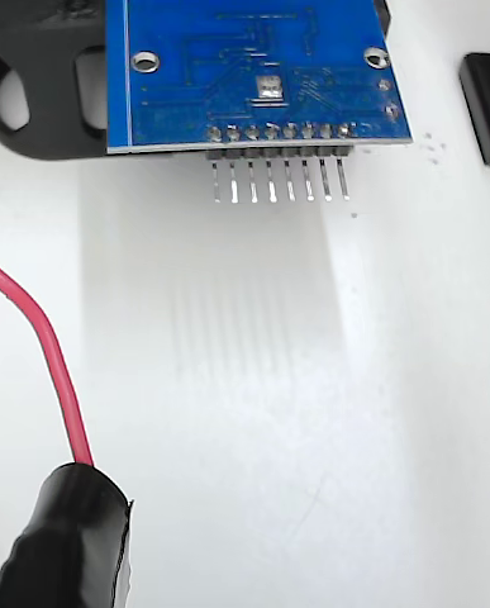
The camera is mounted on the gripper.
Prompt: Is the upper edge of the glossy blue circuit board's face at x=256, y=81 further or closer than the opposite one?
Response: further

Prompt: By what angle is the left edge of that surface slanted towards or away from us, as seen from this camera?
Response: 6° towards us

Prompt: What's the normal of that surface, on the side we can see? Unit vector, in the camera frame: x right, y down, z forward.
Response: [0.07, -0.43, -0.90]

